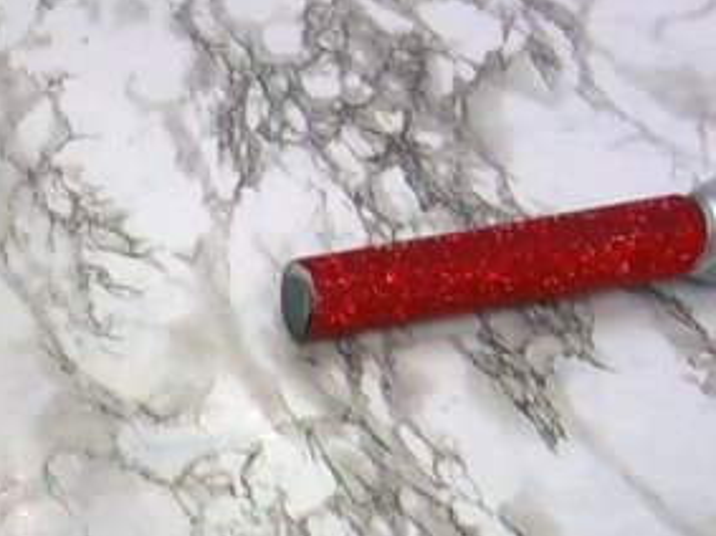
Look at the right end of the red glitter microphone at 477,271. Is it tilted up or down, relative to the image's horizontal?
Up

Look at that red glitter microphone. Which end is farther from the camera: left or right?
Right

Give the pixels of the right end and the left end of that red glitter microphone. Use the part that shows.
715,231 and 282,304

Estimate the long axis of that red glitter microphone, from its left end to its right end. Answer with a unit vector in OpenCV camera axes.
[0.90, -0.11, 0.41]

